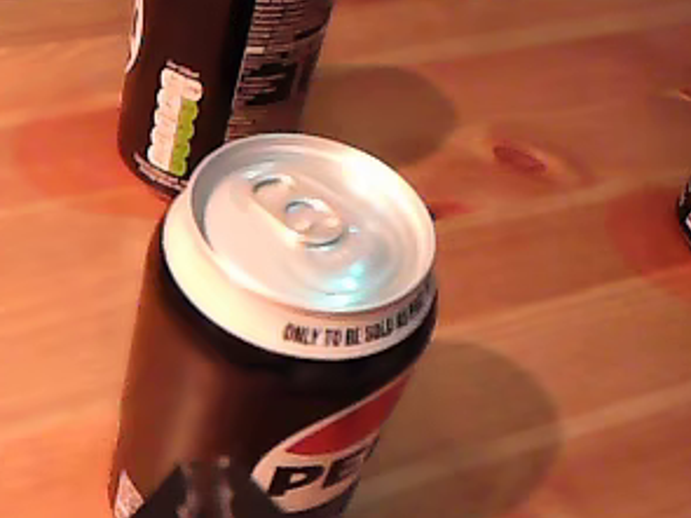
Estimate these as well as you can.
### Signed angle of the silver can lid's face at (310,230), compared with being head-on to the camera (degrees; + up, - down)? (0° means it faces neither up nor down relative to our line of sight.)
43

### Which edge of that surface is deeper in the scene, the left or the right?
right

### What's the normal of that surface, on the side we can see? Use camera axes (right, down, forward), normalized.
x=0.22, y=-0.65, z=-0.72

